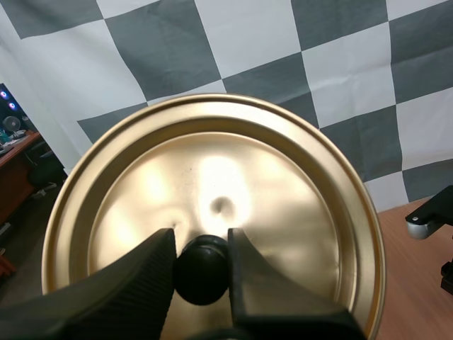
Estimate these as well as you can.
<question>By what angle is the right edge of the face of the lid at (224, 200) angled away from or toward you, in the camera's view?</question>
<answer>6° toward me.</answer>
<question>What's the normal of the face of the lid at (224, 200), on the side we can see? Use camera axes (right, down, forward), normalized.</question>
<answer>x=-0.10, y=-0.11, z=-0.99</answer>
